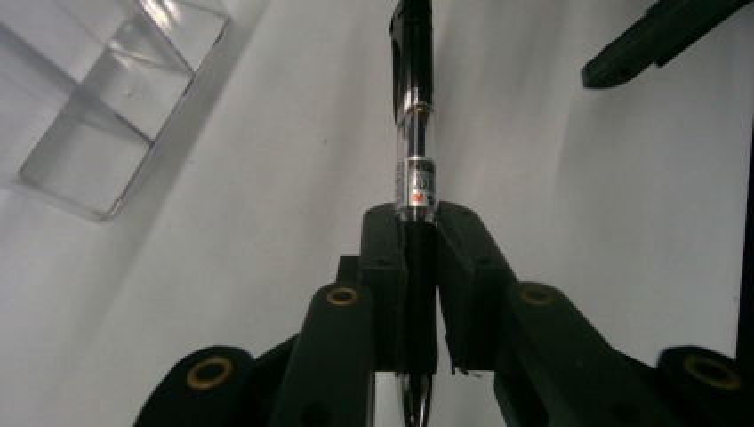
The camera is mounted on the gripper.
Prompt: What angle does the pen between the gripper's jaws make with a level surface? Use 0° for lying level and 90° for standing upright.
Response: 4 degrees

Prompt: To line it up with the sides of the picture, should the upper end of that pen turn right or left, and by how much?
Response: turn it right by 1 degree

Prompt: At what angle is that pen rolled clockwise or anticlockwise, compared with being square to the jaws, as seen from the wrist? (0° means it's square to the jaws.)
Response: 0 degrees

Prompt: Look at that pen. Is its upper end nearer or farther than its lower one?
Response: farther

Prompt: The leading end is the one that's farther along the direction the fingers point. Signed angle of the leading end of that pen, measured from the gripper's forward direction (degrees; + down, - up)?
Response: -59

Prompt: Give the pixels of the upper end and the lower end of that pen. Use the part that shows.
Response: [412, 0] and [420, 426]

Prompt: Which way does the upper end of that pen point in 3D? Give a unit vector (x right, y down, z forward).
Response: x=0.01, y=-0.97, z=0.24

